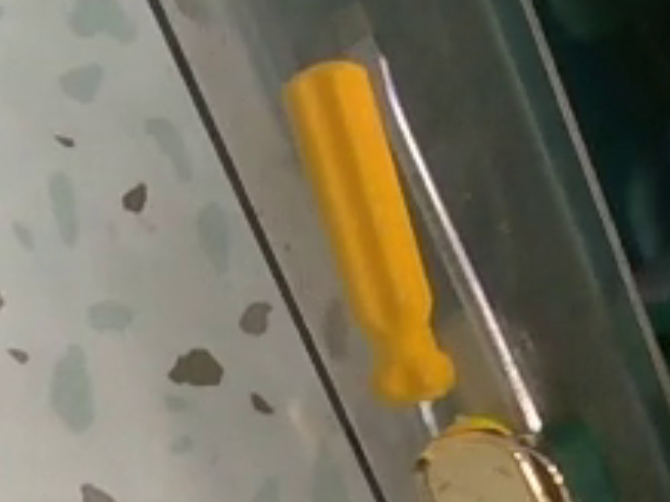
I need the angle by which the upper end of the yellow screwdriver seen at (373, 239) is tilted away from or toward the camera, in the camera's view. Toward the camera by 1°.
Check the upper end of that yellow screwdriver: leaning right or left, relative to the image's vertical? Left.
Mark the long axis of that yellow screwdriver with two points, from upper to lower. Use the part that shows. (318, 62) and (424, 404)
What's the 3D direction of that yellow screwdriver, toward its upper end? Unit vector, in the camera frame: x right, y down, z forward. x=-0.31, y=-0.95, z=-0.02
